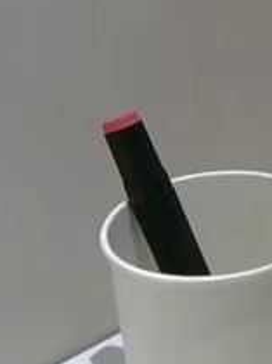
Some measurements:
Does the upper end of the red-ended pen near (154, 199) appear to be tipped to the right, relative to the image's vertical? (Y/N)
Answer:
N
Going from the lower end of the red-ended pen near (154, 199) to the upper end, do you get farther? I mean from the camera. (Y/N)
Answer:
N
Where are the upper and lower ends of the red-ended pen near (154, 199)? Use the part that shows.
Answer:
(118, 116) and (190, 283)
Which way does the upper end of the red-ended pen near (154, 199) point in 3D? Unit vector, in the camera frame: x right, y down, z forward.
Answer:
x=-0.40, y=-0.91, z=-0.12
